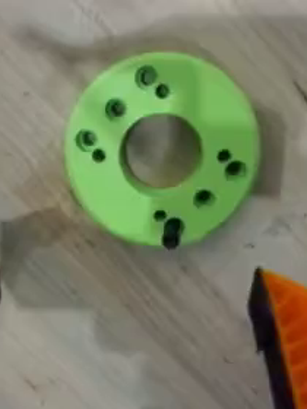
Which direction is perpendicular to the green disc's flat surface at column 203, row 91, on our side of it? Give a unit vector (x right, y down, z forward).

[-0.01, 0.22, -0.97]

